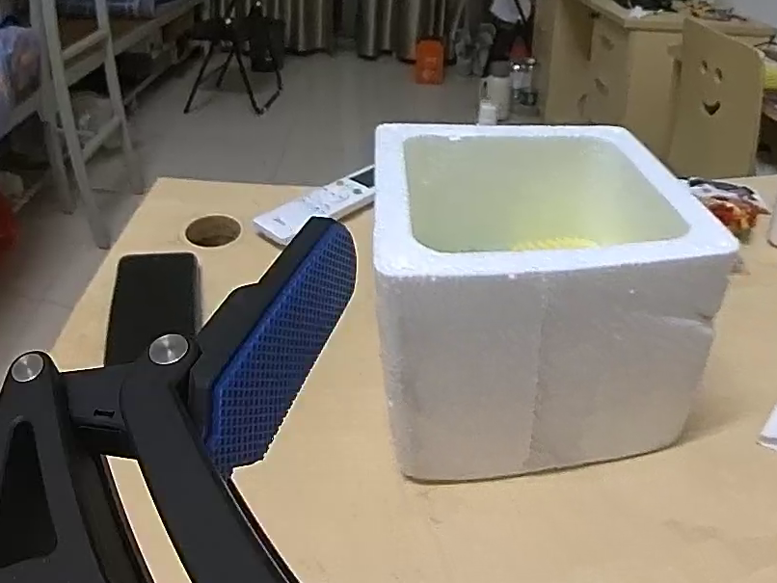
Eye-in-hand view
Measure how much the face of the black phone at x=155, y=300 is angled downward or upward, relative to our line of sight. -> up by 52 deg
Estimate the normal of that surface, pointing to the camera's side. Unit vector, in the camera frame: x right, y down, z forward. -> x=-0.03, y=-0.79, z=-0.62
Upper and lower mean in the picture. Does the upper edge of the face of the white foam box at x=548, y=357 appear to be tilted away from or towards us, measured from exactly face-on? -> towards
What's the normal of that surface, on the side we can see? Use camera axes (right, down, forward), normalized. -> x=0.02, y=0.61, z=-0.79
